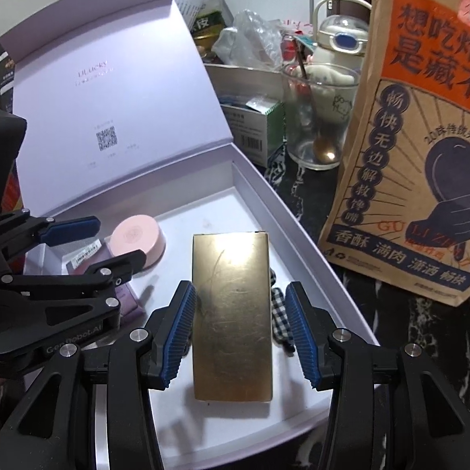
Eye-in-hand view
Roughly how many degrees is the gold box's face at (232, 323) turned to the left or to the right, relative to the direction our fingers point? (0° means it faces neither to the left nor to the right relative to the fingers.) to the left by 4°
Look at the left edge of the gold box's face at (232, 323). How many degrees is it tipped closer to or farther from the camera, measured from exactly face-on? farther from the camera by 5°
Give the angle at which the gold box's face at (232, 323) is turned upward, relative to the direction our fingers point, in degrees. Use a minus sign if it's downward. 34
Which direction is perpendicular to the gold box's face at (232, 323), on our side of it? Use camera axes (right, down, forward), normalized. [-0.08, -0.27, -0.96]
